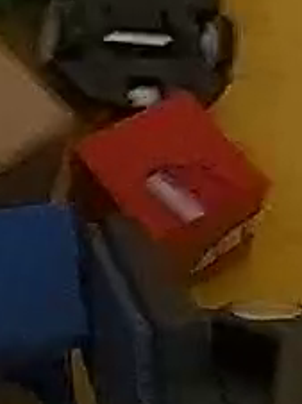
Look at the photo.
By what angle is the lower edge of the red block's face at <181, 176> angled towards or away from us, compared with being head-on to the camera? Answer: 34 deg towards us
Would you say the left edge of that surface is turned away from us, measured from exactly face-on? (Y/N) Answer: N
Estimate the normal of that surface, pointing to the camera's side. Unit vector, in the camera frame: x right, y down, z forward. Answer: (0.23, -0.52, -0.82)
